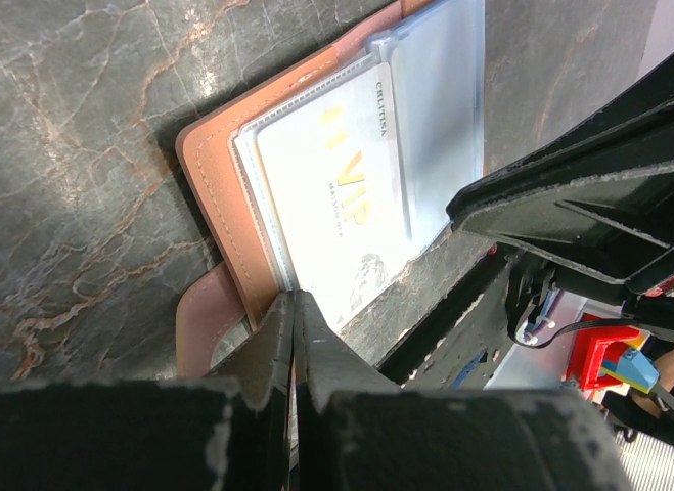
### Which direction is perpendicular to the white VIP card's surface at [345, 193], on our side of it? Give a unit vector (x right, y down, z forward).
(0.76, 0.29, -0.58)

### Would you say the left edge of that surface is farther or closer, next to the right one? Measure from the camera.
Closer.

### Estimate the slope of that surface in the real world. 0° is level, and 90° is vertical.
1°.

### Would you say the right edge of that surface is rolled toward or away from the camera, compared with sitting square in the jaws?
Away.

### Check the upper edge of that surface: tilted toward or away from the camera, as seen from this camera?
Toward.

